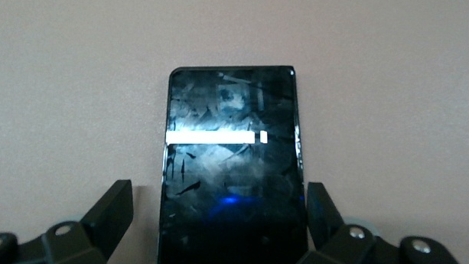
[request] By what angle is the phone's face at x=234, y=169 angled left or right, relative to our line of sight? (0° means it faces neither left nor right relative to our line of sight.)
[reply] Left by 2 degrees.
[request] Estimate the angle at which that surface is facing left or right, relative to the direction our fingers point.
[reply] 0 degrees.
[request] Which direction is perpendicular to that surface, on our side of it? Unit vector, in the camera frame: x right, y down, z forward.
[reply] x=-0.03, y=-0.14, z=-0.99
